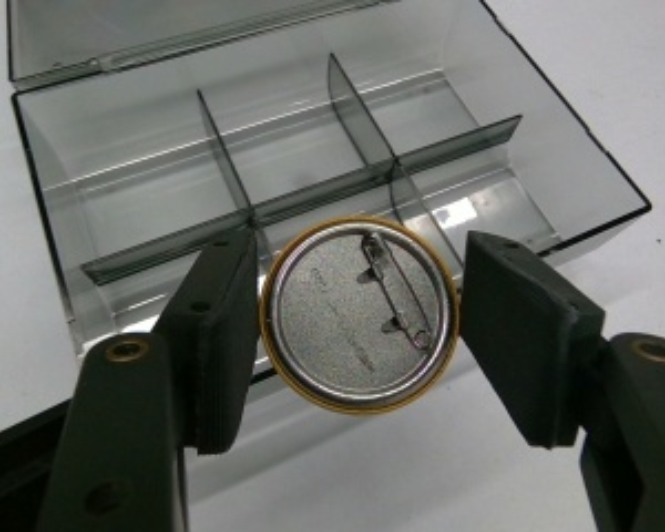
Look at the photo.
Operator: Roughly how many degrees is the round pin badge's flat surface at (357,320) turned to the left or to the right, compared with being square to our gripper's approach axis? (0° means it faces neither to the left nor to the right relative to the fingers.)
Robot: 0°
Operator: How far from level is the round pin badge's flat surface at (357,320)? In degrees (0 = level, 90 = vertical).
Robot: 13°
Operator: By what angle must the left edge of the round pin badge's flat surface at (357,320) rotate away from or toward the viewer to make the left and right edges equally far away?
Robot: turn it away from the viewer by 4°
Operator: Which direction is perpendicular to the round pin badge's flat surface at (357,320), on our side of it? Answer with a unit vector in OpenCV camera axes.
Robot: x=0.01, y=-0.20, z=-0.98
